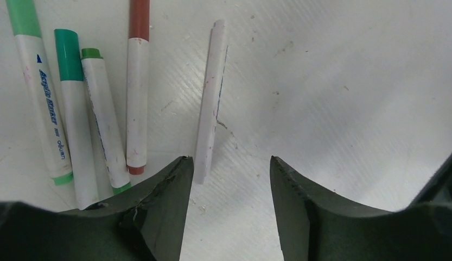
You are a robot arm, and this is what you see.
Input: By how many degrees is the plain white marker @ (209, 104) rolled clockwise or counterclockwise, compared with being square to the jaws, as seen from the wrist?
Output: clockwise by 11°
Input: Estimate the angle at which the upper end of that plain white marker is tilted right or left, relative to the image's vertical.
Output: right by 8°
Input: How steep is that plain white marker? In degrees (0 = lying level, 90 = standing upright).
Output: 0°
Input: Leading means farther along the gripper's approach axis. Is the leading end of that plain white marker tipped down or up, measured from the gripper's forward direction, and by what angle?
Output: up by 47°
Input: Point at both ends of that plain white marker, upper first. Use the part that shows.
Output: (221, 19) and (199, 184)
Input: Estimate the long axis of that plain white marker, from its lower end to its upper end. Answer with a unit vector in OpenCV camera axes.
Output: x=0.14, y=-0.98, z=-0.11
